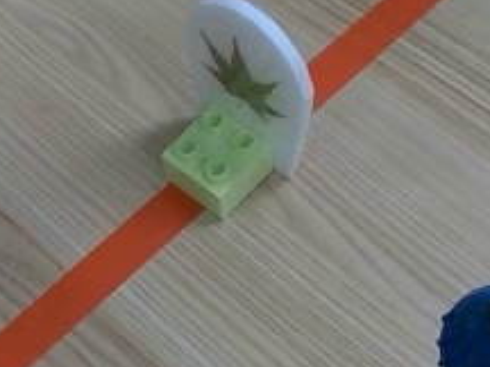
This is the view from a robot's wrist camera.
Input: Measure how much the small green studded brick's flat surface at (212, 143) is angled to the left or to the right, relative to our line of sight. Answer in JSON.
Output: {"direction": "left", "degrees": 8}
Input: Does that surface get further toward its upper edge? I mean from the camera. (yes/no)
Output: Yes.
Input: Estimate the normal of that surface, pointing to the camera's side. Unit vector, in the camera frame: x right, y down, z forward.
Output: (-0.09, -0.44, -0.89)
